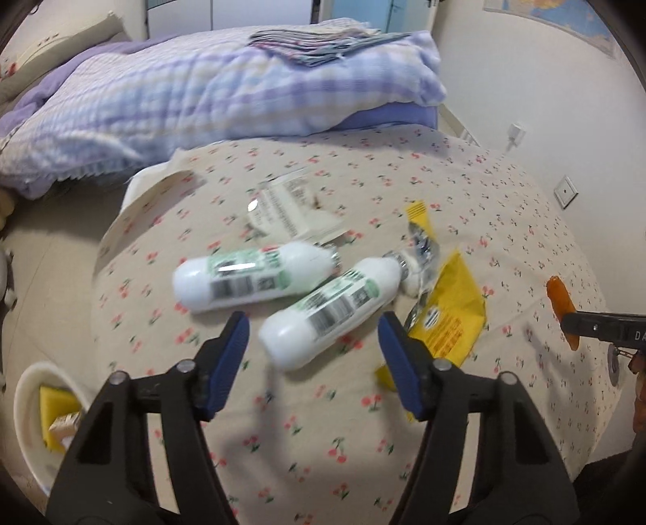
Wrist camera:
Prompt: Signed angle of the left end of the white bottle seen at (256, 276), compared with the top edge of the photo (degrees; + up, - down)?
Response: -10

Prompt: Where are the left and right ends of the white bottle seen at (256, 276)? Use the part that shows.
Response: (174, 290) and (339, 260)

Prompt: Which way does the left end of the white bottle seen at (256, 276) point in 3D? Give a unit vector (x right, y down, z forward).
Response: x=-0.96, y=0.18, z=-0.23

